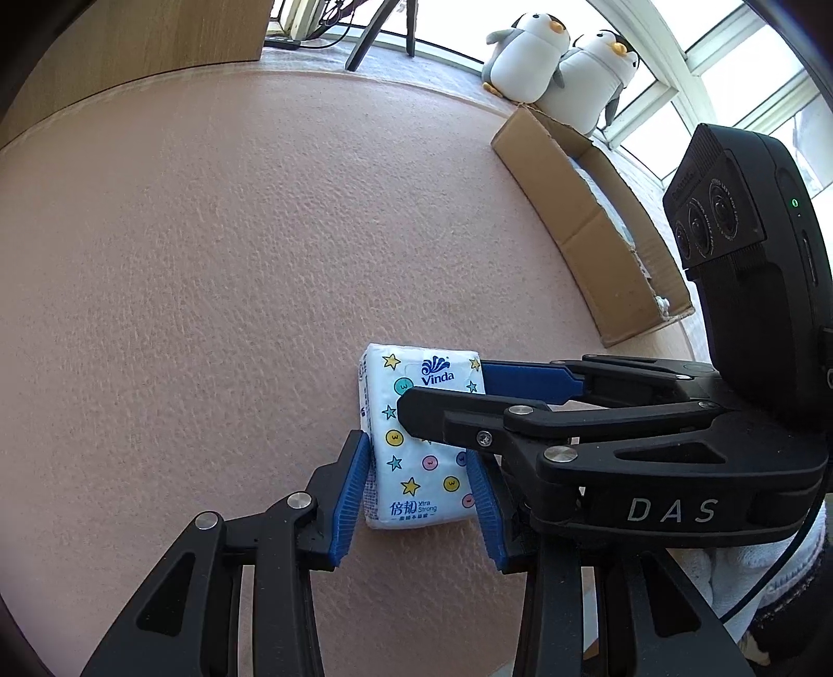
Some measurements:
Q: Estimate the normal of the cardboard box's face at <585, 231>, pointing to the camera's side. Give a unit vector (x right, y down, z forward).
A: [-0.88, 0.21, -0.44]
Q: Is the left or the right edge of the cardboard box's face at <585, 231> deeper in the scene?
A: the left edge
